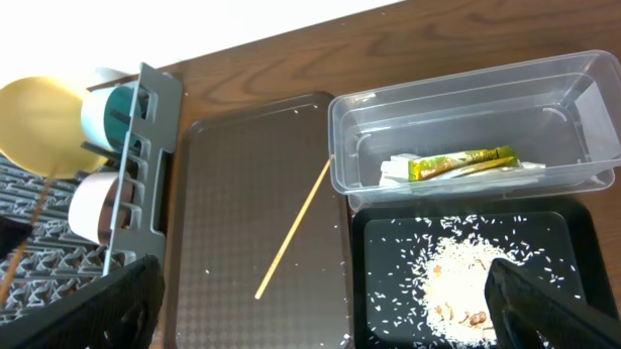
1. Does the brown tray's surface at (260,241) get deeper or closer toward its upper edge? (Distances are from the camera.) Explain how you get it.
Normal (right, down, forward): (-0.33, -0.31, -0.89)
Result: deeper
